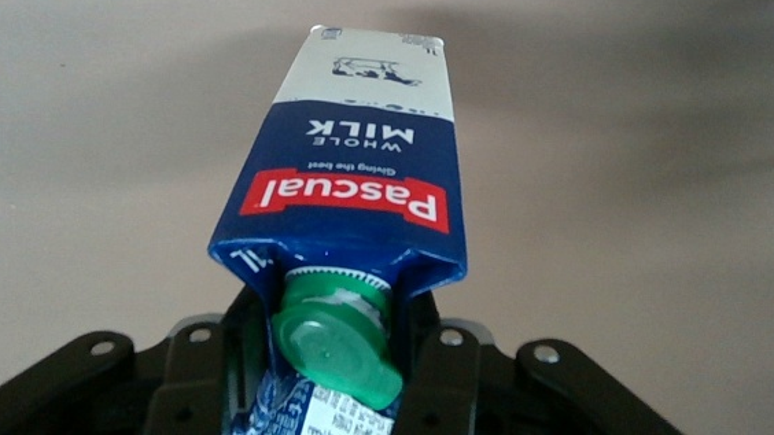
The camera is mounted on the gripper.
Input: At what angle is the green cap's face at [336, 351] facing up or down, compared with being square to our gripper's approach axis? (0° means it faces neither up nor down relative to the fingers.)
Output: down by 19°
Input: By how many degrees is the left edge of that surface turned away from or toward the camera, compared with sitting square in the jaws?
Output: away by 15°
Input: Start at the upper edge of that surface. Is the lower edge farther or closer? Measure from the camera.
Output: farther
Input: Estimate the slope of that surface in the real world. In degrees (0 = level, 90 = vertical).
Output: 13°
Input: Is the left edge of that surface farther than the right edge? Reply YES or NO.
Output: YES
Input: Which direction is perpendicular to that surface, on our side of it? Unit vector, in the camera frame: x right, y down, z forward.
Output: [-0.23, 0.57, -0.79]
